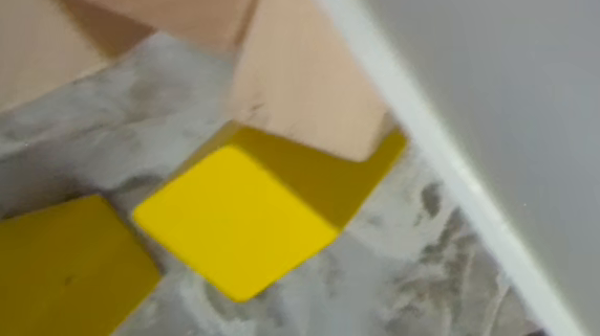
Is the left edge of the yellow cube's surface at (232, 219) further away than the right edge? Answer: yes
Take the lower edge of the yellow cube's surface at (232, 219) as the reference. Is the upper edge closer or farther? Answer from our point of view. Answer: closer
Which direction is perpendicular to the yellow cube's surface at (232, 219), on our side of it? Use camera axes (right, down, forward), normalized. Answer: (-0.51, 0.65, -0.57)
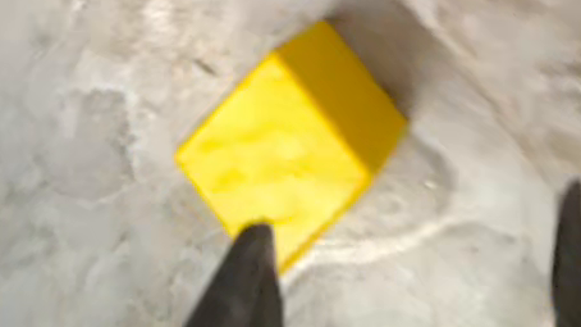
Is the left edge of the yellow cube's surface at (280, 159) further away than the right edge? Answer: yes
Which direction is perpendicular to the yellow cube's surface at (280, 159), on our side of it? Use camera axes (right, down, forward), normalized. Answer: (-0.34, 0.29, -0.89)
